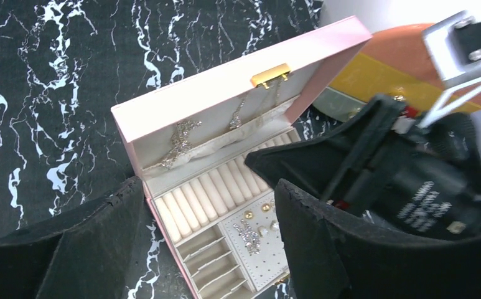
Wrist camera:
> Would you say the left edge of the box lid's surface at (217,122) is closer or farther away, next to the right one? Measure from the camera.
closer
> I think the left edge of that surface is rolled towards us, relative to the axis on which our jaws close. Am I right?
yes
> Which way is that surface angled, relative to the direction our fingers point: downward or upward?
down
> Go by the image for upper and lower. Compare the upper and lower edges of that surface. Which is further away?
lower
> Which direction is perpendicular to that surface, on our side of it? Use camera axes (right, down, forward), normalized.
x=0.52, y=0.83, z=-0.22
